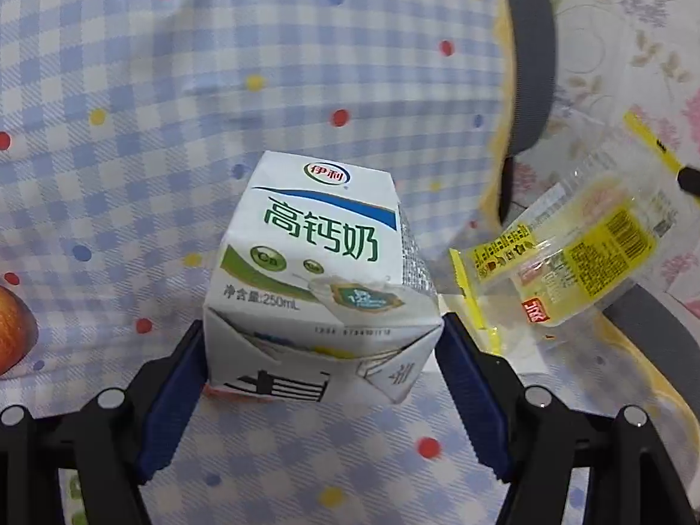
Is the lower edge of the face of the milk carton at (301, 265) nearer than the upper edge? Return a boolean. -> True
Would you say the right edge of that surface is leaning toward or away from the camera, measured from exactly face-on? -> Away from the camera.
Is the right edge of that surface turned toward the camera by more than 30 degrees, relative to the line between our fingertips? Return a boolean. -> False
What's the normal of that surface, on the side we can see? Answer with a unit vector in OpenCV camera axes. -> (0.28, -0.76, -0.59)
